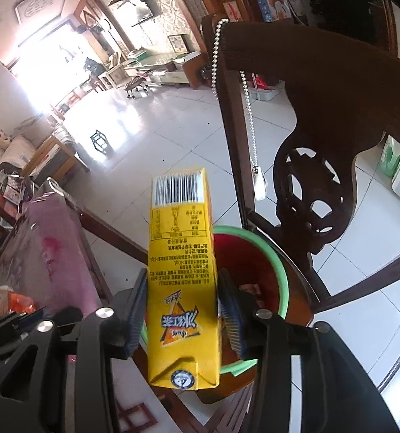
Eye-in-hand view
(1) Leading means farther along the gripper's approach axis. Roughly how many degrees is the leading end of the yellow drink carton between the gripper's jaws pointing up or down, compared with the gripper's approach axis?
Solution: Up by 57°.
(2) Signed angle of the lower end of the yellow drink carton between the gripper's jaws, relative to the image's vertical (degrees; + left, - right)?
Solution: -2
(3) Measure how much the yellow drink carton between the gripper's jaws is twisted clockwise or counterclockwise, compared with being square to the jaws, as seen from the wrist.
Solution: Counterclockwise by 2°.
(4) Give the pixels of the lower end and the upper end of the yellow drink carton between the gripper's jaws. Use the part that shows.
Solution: <187, 389> and <179, 169>
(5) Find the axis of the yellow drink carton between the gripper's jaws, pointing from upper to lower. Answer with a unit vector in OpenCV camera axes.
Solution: [0.06, 0.93, -0.35]
